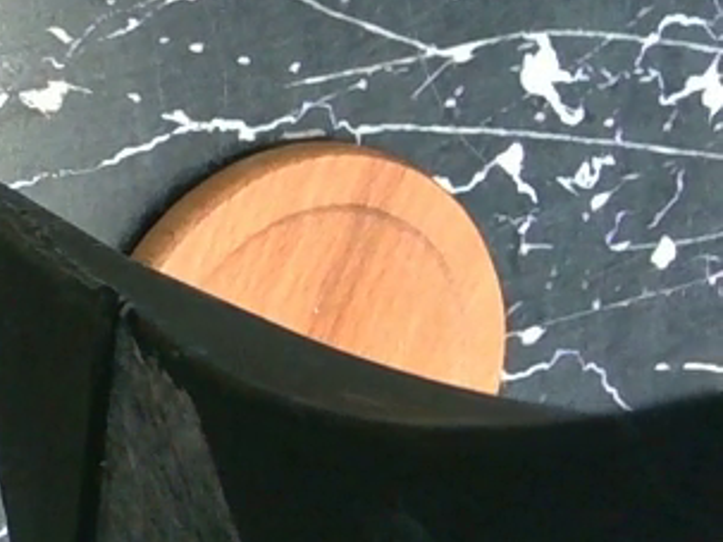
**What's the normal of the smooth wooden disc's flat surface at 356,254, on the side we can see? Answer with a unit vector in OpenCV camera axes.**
x=0.68, y=0.32, z=-0.66

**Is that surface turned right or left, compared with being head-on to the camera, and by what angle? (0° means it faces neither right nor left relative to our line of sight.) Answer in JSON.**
{"direction": "right", "degrees": 46}

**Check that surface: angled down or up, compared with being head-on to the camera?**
down

